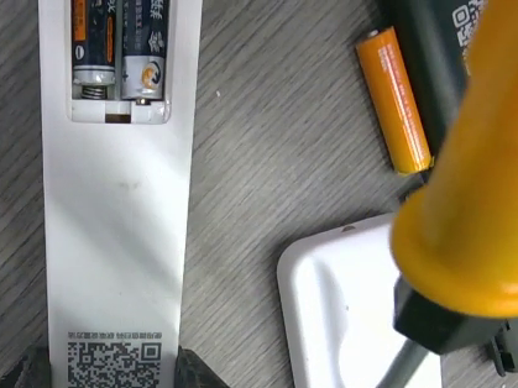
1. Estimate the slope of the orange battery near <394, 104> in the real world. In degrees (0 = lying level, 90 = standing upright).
3 degrees
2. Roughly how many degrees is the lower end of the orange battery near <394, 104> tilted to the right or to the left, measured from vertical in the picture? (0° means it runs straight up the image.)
16 degrees to the right
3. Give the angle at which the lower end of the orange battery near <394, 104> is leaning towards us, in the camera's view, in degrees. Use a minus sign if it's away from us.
-8
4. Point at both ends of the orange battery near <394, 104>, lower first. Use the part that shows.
<413, 173> and <373, 31>
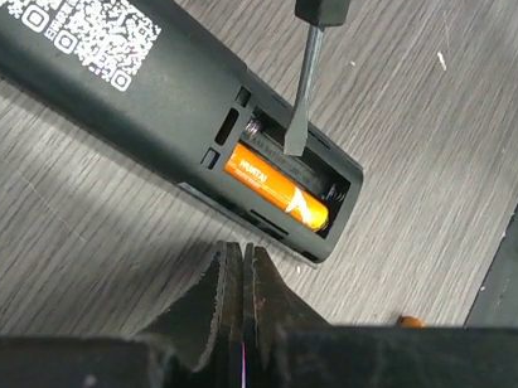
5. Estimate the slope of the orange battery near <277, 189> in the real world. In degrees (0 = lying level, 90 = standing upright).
0 degrees
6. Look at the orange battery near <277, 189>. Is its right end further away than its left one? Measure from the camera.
yes
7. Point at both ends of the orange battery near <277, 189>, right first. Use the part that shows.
<325, 224> and <229, 154>
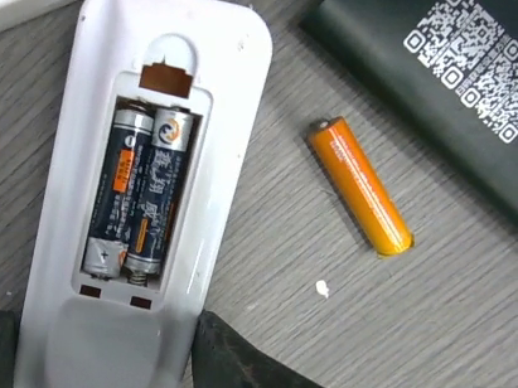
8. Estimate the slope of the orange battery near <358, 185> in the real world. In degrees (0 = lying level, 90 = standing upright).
1 degree
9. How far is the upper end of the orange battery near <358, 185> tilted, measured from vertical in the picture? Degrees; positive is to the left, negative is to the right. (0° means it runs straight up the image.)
31
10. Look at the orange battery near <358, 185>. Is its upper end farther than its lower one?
no
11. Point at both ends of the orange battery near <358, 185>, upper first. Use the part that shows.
<318, 120> and <398, 253>
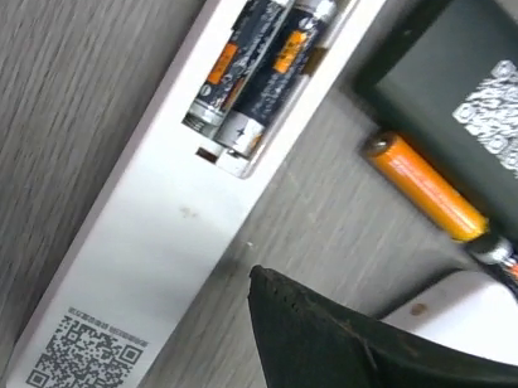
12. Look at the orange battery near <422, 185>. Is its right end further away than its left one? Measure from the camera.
yes
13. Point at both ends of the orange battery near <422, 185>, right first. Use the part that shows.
<477, 237> and <372, 137>
